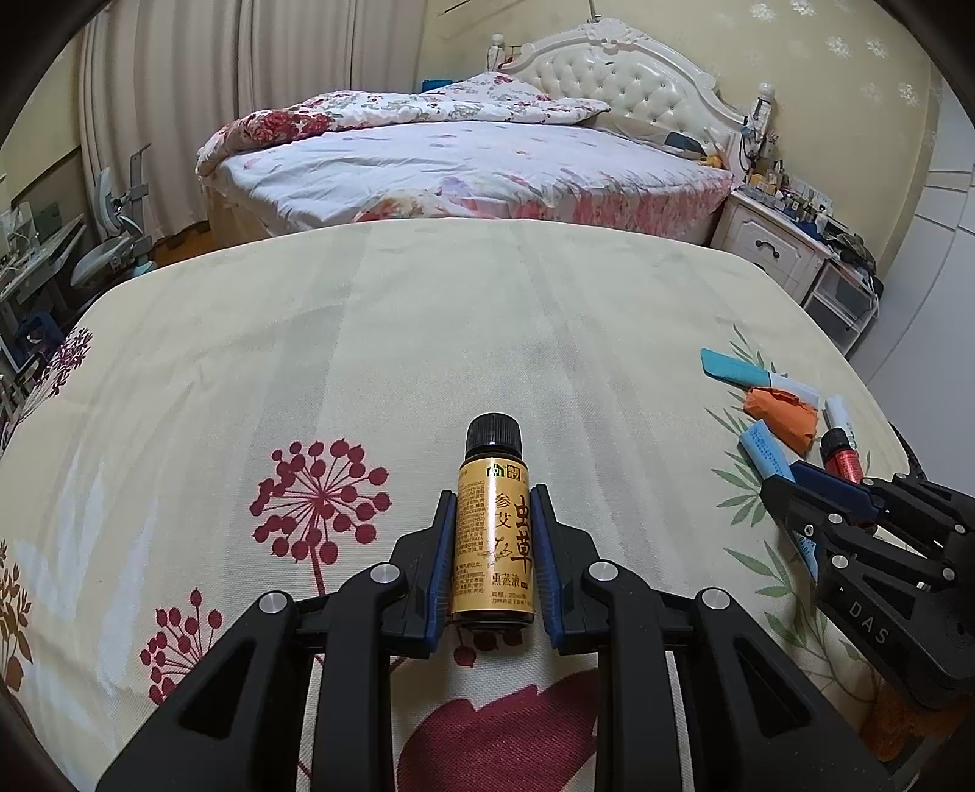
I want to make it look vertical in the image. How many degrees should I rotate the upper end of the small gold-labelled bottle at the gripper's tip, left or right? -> turn it 2° left
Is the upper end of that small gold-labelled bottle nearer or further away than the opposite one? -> further away
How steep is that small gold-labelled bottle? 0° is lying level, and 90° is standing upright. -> 2°
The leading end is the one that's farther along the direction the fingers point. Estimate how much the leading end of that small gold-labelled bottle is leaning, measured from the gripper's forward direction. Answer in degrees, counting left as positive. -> -2
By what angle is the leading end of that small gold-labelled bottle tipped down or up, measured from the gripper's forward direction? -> 32° up
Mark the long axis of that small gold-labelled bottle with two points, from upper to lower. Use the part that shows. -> x=495, y=413 and x=488, y=630
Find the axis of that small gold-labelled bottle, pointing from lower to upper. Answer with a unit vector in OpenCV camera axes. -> [0.04, -0.71, 0.70]
